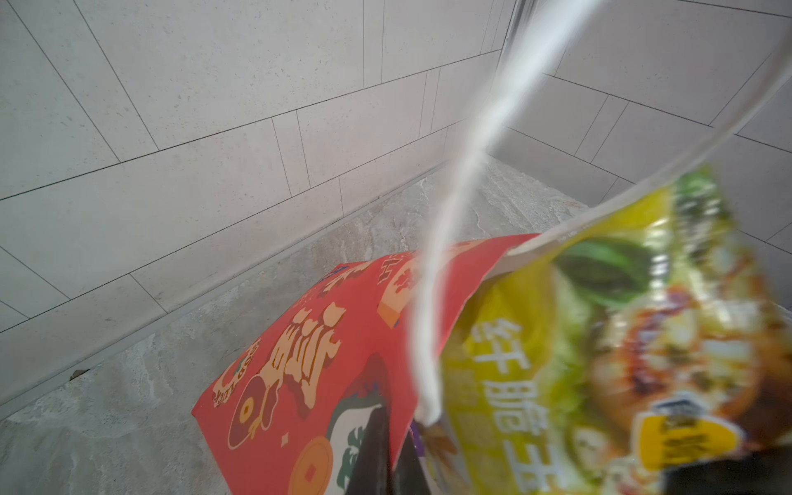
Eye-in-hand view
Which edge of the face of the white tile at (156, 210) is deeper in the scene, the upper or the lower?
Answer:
The lower edge
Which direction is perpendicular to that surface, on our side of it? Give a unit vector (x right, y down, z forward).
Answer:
[0.68, 0.51, -0.52]
